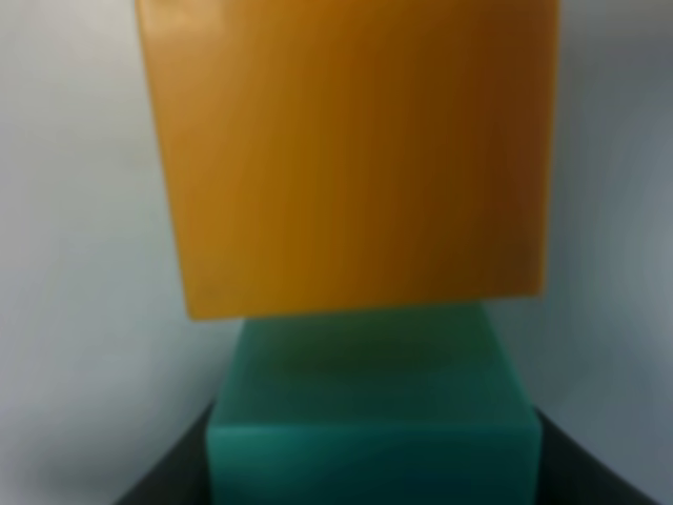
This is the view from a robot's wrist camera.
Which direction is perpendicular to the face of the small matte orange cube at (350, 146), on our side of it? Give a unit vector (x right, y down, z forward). (0.07, 0.30, -0.95)
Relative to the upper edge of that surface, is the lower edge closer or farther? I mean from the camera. Farther.
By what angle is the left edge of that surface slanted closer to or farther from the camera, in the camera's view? Closer by 5°.
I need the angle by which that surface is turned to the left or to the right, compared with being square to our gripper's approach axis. Right by 4°.
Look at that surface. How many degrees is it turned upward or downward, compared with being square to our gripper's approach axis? Up by 4°.
